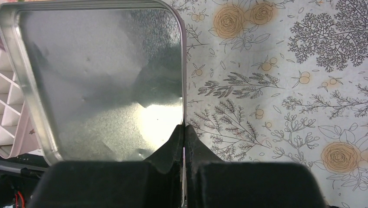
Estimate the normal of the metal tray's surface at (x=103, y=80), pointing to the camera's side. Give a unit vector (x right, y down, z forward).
[-0.24, 0.34, -0.91]

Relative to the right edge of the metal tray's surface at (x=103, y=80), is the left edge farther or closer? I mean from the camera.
Farther

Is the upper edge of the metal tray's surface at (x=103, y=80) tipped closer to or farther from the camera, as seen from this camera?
Closer to the camera

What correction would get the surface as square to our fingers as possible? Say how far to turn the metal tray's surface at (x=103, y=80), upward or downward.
Turn it 29° downward

